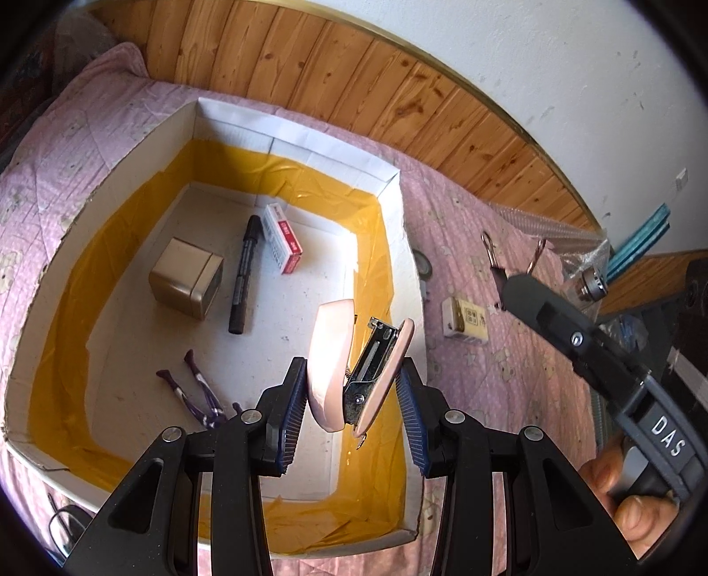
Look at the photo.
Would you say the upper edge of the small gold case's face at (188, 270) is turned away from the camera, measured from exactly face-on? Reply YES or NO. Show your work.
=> Normal (right, down, forward): (0.44, -0.43, -0.79)
Result: YES
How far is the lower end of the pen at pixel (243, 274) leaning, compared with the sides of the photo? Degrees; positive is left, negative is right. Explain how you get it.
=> Ends: lower (235, 334); upper (255, 215)
Result: 10
